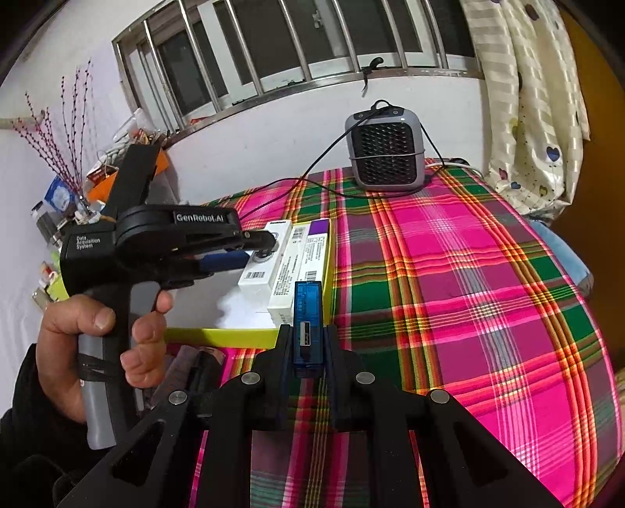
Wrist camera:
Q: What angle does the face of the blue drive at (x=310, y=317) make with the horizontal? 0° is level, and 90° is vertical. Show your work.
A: Normal (right, down, forward): (-0.06, -0.76, -0.65)
Up: (-0.26, -0.77, -0.59)
Result: 12°
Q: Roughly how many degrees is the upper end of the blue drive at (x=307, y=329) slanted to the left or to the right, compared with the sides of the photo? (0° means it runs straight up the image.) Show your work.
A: Ends: upper (x=308, y=281); lower (x=307, y=378)
Result: 1° right
